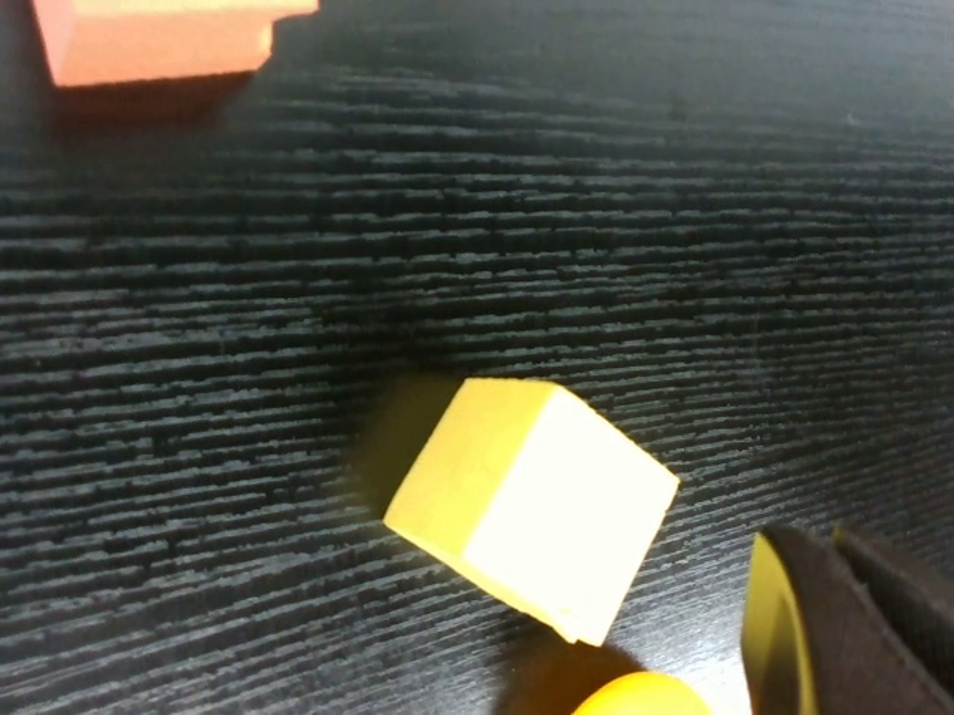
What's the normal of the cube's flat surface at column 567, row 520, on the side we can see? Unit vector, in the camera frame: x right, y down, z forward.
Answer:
x=0.46, y=-0.03, z=-0.88
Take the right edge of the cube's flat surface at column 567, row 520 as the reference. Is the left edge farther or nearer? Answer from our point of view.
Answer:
Nearer
